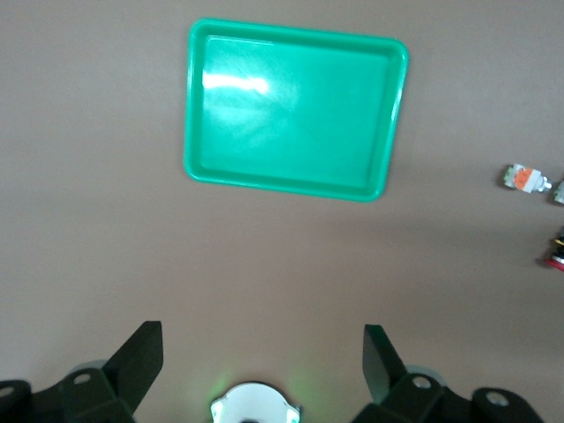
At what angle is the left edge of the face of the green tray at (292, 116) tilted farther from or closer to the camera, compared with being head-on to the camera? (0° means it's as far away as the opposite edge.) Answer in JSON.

{"direction": "farther", "degrees": 2}

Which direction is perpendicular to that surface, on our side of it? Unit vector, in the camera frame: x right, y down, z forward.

x=-0.06, y=0.27, z=-0.96

